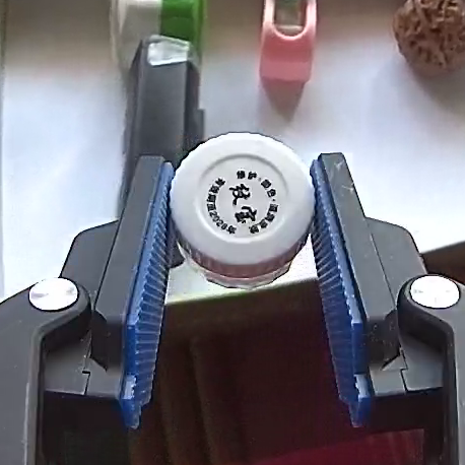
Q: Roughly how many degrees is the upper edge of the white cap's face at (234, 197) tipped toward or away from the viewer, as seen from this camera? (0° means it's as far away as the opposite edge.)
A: away by 21 deg
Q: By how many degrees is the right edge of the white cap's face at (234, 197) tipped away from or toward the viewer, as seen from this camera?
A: 0 deg
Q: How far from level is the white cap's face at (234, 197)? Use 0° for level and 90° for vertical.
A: 7 deg
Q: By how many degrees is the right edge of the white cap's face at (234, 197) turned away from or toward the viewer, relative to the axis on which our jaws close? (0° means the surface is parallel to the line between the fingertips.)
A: toward by 1 deg
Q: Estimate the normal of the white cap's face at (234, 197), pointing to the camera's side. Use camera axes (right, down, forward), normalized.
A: (-0.01, -0.31, -0.95)
